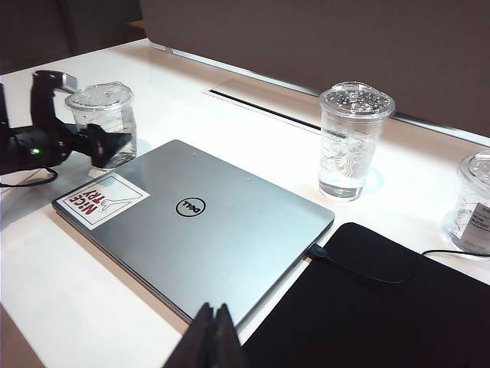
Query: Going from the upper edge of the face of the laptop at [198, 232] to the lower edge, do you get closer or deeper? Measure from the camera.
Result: closer
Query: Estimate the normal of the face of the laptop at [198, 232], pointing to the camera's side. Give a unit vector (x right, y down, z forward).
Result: (-0.01, -0.79, -0.61)
